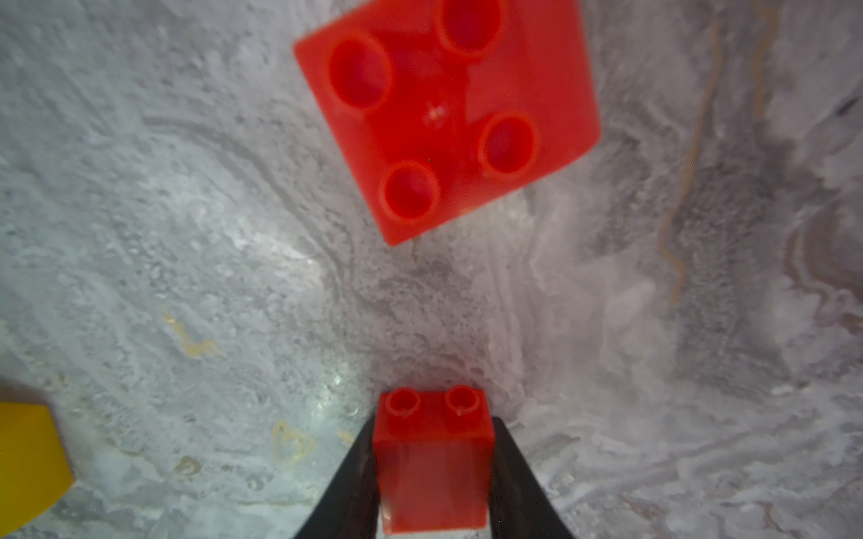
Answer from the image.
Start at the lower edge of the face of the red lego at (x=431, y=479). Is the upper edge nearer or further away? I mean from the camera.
nearer
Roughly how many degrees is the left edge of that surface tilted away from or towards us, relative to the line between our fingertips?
2° towards us
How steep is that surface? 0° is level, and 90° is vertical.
5°
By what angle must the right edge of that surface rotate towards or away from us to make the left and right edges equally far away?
turn it 3° towards us
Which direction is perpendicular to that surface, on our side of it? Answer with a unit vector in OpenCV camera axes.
(0.03, 0.34, -0.94)
